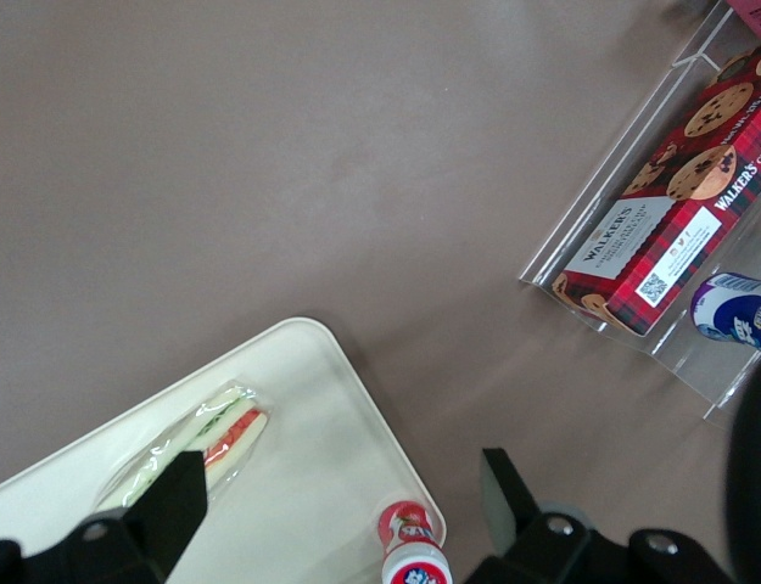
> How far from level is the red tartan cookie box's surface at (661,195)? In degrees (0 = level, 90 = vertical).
90 degrees
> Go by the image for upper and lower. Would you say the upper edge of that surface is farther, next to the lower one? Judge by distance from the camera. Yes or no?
Yes
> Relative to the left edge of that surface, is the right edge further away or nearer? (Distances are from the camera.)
Nearer
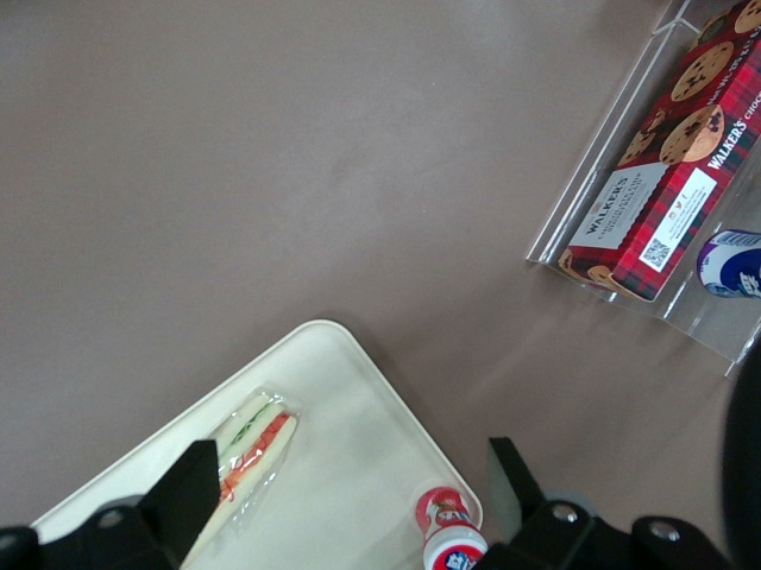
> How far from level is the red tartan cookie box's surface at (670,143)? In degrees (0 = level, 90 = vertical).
89 degrees
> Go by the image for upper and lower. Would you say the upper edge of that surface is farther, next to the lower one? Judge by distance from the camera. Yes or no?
Yes
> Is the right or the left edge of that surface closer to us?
The right edge
